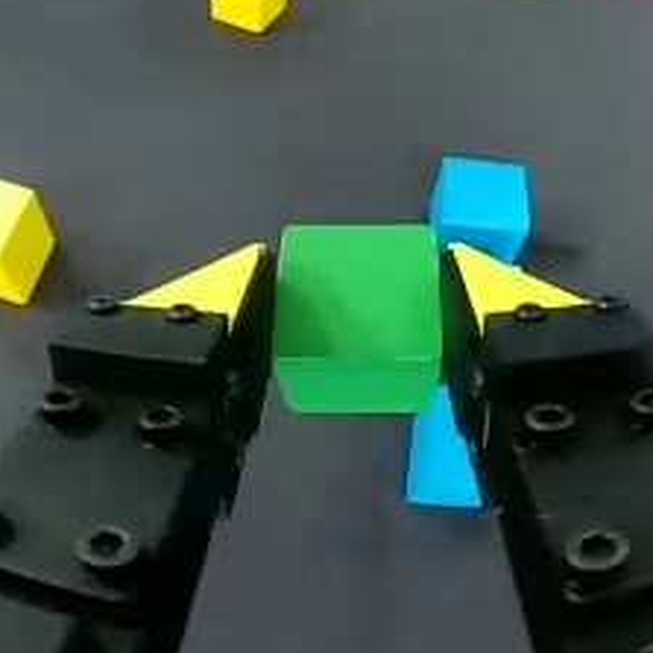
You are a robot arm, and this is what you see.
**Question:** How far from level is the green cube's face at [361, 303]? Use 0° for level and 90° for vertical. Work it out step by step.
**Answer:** Normal (right, down, forward): x=-0.07, y=-0.42, z=-0.90
Up: x=0.05, y=-0.46, z=-0.89
Result: 7 deg

